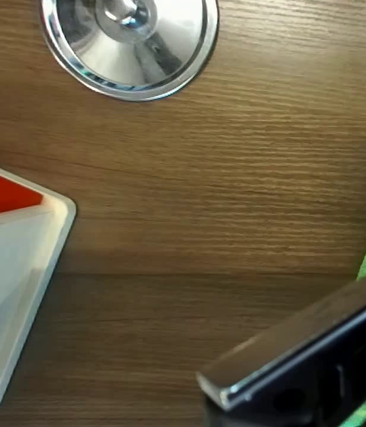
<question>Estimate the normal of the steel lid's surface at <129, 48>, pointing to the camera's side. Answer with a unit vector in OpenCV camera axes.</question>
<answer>x=-0.33, y=0.21, z=-0.92</answer>
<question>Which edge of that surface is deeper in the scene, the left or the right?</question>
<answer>left</answer>
